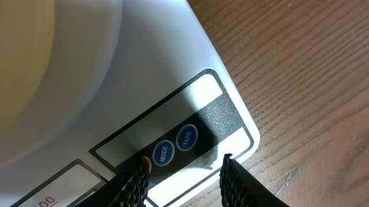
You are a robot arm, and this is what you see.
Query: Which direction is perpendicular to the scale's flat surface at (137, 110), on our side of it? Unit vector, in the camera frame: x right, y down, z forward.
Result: [0.23, 0.31, -0.92]
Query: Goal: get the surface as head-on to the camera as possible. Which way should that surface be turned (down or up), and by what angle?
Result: turn it 20 deg up
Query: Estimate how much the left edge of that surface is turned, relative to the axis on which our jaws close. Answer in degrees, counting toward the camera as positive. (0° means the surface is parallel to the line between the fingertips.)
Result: 14
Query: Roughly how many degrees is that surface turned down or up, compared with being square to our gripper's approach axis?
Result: 8 deg up
